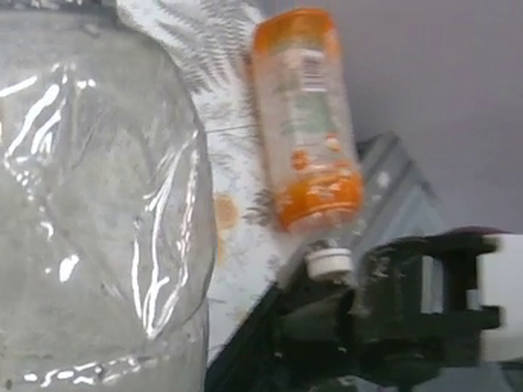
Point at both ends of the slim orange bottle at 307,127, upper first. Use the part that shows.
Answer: 294,9 and 318,234
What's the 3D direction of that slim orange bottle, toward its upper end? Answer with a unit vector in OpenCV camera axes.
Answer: x=-0.12, y=-0.92, z=0.38
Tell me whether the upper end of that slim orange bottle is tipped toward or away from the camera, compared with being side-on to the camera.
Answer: Away.
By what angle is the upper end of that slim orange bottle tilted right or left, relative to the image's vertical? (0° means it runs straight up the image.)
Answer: Left by 6°.
